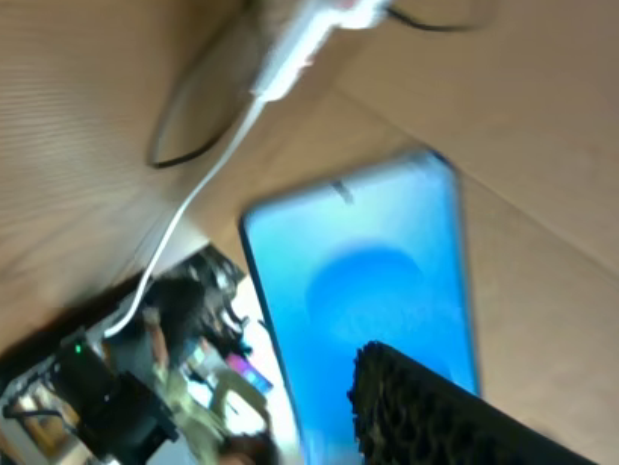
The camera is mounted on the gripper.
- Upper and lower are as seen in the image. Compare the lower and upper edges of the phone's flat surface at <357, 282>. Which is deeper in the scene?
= the lower edge
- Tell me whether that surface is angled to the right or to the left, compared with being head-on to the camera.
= right
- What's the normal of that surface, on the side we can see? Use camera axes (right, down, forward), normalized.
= [0.25, 0.42, -0.87]
